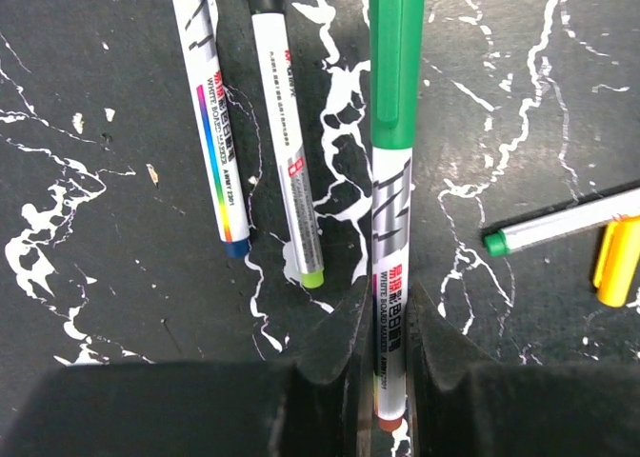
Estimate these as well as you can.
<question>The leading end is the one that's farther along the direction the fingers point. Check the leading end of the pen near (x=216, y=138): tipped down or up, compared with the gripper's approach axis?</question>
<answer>up</answer>
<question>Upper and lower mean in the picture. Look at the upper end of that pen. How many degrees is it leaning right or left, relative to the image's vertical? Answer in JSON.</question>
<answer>{"direction": "left", "degrees": 11}</answer>
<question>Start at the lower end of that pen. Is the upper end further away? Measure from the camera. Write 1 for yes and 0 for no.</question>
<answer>0</answer>
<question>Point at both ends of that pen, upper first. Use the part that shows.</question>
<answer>(x=189, y=0) and (x=239, y=257)</answer>
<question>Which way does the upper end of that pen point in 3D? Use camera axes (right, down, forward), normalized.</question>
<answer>(-0.10, -0.92, -0.37)</answer>
